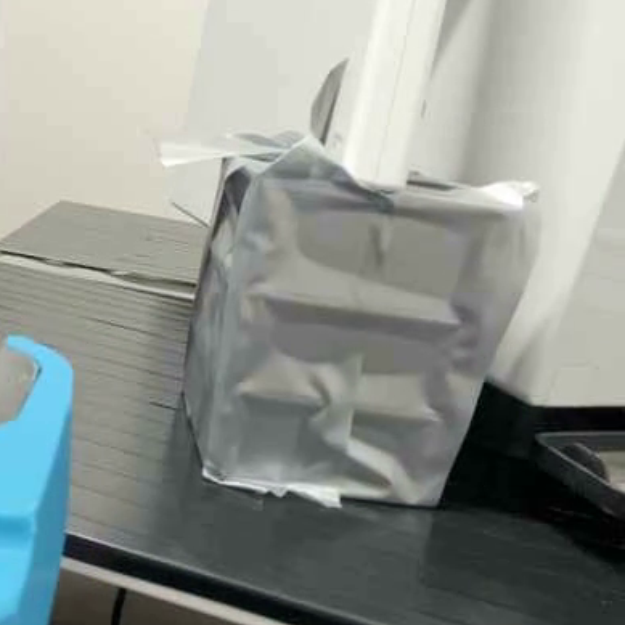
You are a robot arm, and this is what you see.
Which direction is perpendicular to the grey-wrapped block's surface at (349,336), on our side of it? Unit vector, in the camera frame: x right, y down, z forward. (0.24, 0.32, -0.92)
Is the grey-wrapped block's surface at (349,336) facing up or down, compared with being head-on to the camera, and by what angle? down by 22°
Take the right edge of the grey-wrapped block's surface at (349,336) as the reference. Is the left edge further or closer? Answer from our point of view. closer
